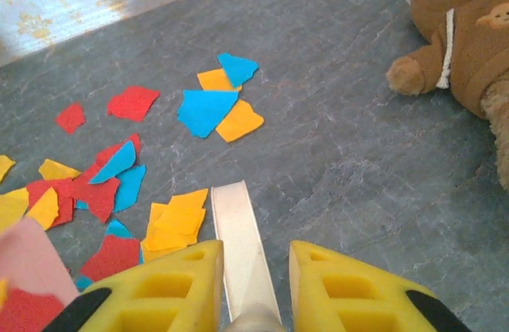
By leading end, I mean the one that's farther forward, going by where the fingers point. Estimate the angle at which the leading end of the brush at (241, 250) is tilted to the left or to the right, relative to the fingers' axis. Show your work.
Ends: upper (227, 184); lower (257, 326)
Axis, lower to upper (right, down, forward): (-0.24, -0.88, 0.42)
Fingers: (0.01, -0.52, 0.86)
Result: Left by 16 deg.
